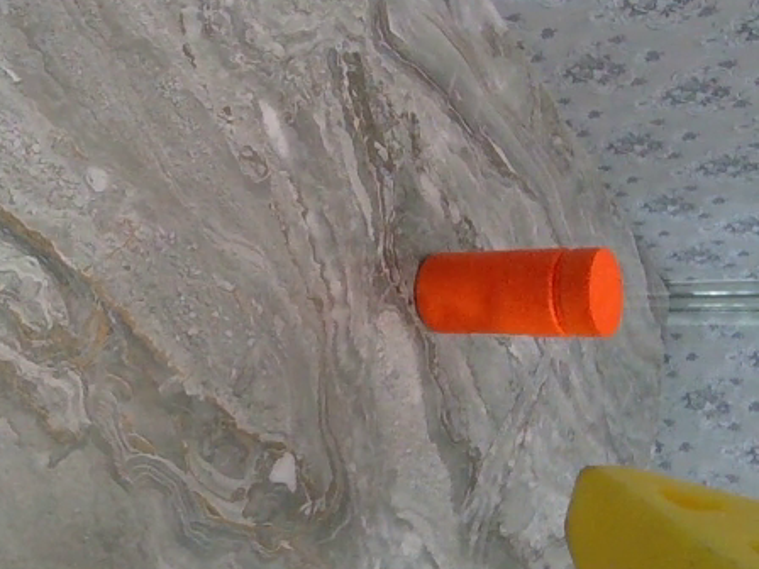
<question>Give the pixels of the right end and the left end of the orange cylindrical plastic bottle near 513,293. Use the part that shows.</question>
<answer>622,291 and 415,295</answer>
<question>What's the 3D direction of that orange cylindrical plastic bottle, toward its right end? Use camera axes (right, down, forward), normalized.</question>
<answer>(0.80, -0.04, -0.59)</answer>
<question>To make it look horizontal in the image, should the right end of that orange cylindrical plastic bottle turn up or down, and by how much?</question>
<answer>turn it 1 degree down</answer>
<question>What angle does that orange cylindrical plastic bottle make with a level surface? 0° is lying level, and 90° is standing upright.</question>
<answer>89 degrees</answer>
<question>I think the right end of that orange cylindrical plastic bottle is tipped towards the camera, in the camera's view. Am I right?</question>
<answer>yes</answer>
